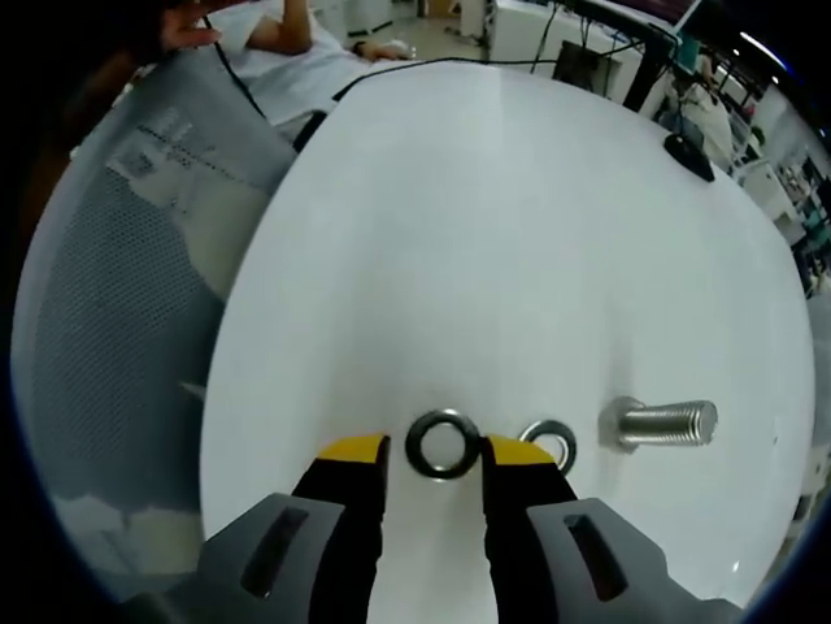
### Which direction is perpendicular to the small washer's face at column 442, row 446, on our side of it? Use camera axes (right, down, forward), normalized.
(-0.06, -0.33, -0.94)

